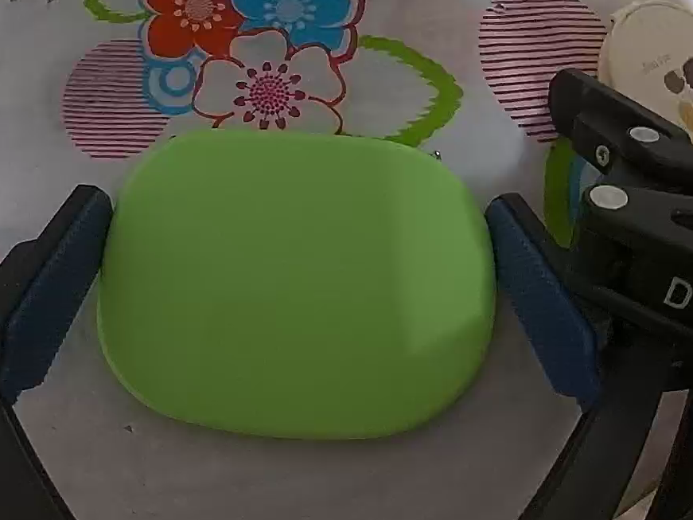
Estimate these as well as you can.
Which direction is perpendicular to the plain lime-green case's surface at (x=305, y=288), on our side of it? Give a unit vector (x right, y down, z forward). x=0.10, y=-0.11, z=-0.99
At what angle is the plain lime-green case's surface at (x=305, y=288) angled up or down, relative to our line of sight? Up by 3 degrees.
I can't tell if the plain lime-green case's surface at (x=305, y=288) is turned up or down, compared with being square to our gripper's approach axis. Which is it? Up.
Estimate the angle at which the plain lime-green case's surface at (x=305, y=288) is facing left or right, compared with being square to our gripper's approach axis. Left by 1 degree.
